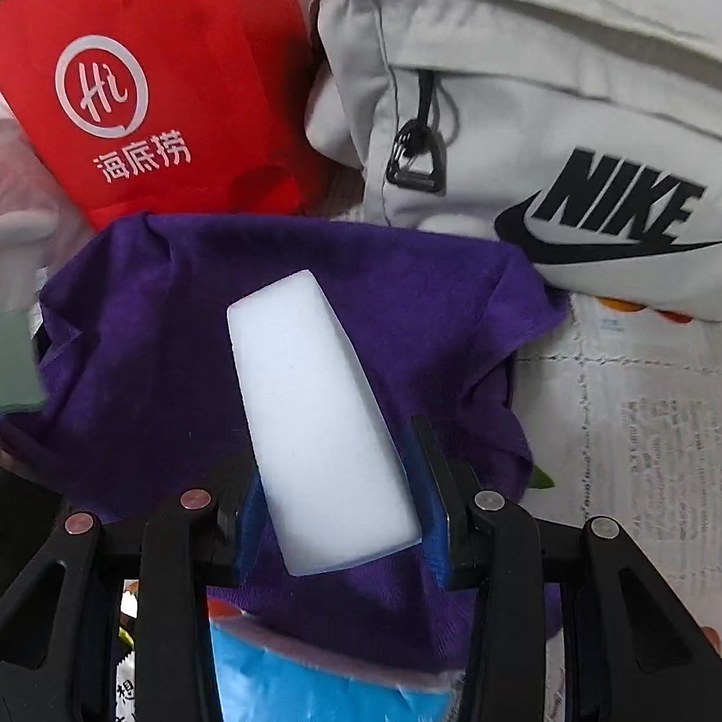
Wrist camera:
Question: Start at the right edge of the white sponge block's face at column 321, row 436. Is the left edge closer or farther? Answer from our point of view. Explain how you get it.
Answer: Normal (right, down, forward): (-0.19, -0.47, -0.86)
Result: farther

